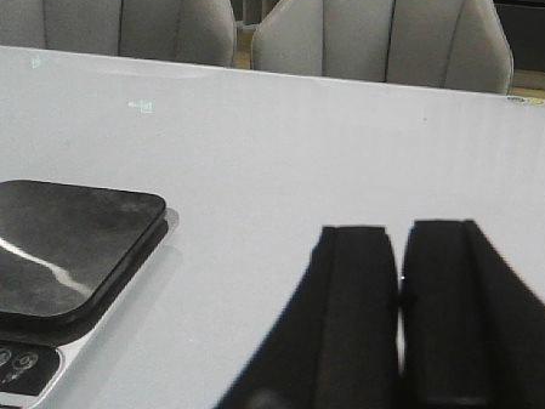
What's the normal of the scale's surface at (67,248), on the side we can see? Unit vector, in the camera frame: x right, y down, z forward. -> x=0.01, y=-0.87, z=-0.50
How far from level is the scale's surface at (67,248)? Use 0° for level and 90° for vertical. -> 0 deg.
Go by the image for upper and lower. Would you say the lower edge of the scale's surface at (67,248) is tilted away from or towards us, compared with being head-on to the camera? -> Towards.
